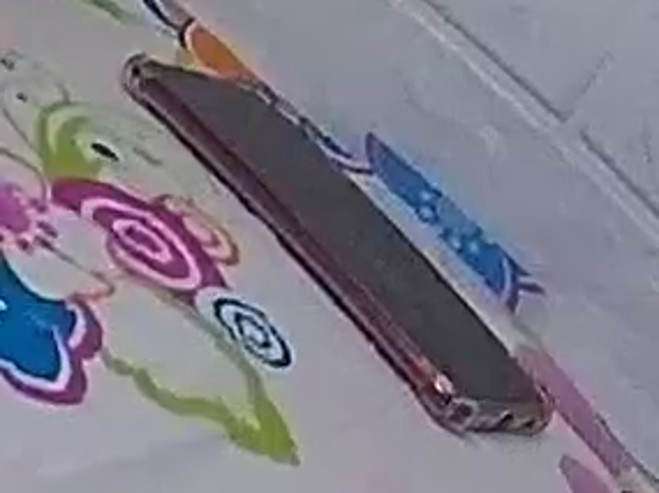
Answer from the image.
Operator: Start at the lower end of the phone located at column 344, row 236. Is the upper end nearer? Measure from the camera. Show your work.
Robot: Ends: upper column 147, row 43; lower column 525, row 442
Axis, lower to upper (right, down, forward): [-0.65, -0.64, 0.42]
Result: Nope.
